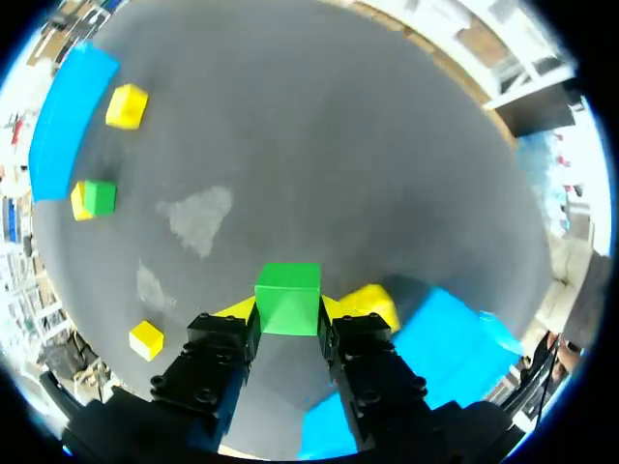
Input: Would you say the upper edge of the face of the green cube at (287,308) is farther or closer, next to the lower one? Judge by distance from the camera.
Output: closer
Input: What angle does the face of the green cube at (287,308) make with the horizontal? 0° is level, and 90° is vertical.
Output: 4°
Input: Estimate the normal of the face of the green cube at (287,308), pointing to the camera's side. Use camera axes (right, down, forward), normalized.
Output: [-0.03, 0.23, -0.97]
